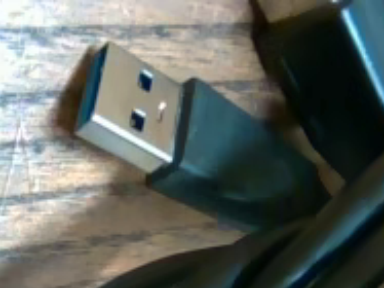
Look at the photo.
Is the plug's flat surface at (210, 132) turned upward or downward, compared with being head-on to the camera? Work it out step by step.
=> Normal (right, down, forward): [0.66, -0.11, -0.74]
Result: Upward.
